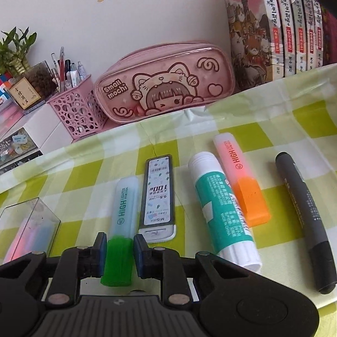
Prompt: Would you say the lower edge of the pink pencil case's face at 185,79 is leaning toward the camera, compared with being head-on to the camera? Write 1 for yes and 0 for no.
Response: 0

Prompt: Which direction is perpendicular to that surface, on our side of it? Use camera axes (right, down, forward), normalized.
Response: (0.06, 0.59, -0.81)

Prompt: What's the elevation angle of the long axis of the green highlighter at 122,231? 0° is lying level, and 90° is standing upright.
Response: 0 deg

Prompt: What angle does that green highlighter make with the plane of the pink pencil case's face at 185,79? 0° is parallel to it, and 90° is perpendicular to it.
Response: 86 deg

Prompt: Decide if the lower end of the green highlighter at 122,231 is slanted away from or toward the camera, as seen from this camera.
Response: toward

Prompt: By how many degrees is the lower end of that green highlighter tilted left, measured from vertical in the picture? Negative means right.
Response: 6

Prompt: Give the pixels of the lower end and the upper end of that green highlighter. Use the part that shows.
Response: 116,287 and 128,175

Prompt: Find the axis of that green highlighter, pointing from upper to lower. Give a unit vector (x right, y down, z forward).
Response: (0.08, 0.64, -0.77)

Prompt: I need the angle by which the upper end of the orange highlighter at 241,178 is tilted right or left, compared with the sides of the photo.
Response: 24 deg left

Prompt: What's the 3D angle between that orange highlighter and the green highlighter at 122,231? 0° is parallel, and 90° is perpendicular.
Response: 0 deg

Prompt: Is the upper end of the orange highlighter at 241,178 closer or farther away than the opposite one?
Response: farther away

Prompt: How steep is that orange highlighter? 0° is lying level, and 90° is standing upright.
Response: 0 deg

